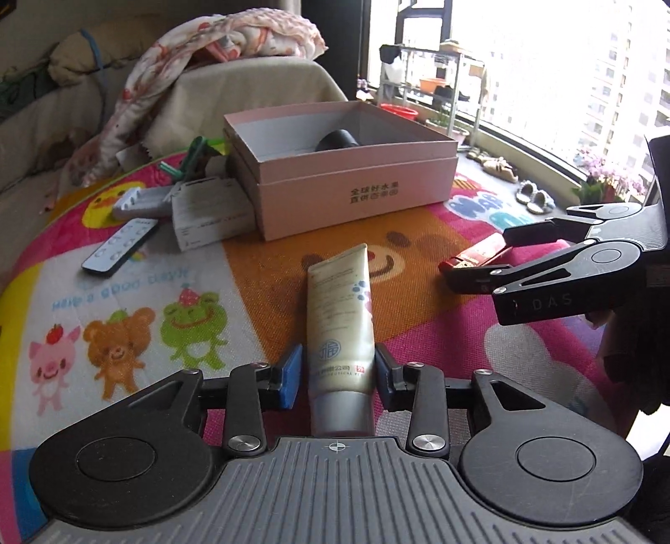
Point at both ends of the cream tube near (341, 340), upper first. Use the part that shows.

(343, 243) and (339, 436)

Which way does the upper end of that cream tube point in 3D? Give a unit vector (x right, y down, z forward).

x=0.03, y=-0.69, z=0.72

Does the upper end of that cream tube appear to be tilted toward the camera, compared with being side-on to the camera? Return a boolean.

False

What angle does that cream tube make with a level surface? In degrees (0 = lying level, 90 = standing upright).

2 deg

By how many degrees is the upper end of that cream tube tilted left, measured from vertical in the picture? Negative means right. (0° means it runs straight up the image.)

-1

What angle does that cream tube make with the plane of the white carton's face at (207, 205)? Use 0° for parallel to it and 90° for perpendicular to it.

1 deg

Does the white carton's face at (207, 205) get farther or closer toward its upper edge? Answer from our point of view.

Farther

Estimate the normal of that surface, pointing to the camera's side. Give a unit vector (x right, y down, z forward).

x=0.07, y=-0.74, z=-0.67

